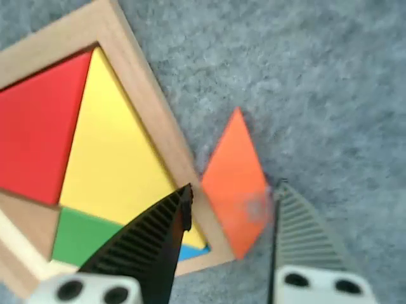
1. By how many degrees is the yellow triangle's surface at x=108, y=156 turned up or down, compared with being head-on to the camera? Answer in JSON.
{"direction": "down", "degrees": 30}
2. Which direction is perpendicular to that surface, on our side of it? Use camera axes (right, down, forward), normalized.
x=-0.02, y=0.47, z=-0.88
